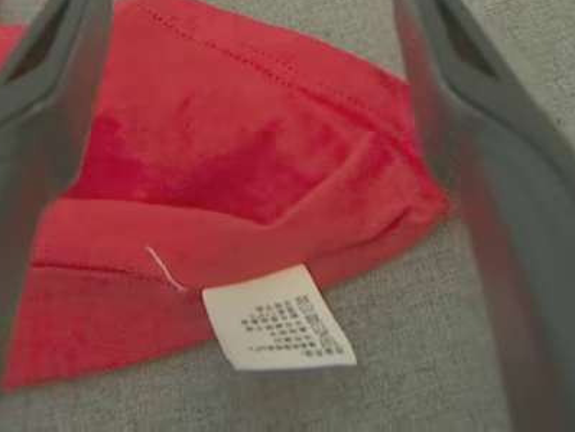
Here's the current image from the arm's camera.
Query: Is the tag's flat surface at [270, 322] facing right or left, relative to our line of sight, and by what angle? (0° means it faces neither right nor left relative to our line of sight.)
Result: 6 deg left
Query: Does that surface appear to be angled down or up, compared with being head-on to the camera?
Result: Up
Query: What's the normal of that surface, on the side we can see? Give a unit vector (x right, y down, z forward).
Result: [-0.08, -0.47, -0.88]
